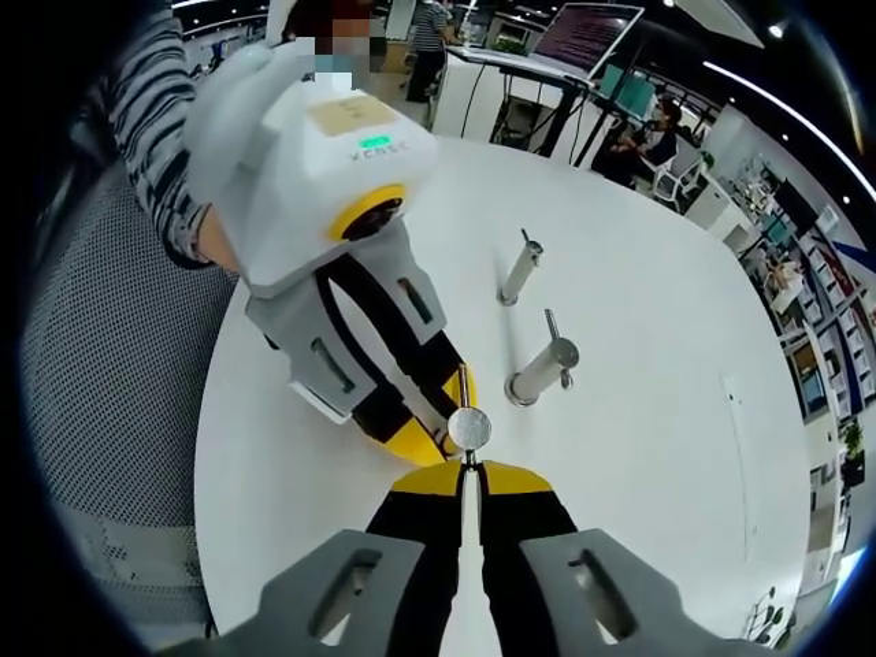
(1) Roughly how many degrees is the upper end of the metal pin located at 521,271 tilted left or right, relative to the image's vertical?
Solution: 29° right
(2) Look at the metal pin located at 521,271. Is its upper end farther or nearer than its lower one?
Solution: nearer
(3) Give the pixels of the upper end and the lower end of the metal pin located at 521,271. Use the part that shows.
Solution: 539,238 and 503,304
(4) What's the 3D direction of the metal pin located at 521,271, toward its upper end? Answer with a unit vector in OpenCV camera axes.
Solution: x=0.16, y=-0.53, z=-0.83
